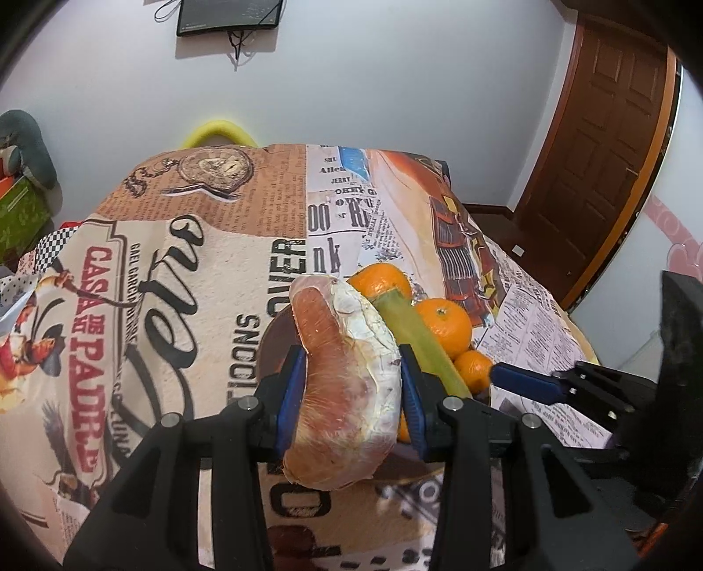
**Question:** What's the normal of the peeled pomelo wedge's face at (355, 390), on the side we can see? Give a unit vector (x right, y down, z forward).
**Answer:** (-0.38, -0.49, -0.79)

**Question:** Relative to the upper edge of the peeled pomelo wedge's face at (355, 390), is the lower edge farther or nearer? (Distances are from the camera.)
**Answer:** nearer

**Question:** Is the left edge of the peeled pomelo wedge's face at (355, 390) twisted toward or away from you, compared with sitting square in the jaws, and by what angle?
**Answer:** away from me by 23 degrees

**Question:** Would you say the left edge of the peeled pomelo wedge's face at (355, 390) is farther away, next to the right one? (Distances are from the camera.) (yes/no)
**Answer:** yes

